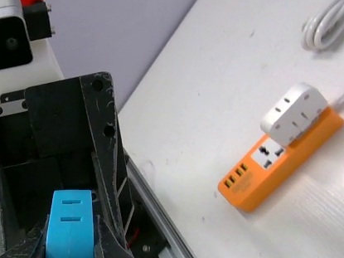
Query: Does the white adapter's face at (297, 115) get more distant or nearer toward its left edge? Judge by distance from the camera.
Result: nearer
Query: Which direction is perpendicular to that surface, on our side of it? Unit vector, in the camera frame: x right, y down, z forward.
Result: x=0.47, y=0.49, z=-0.74
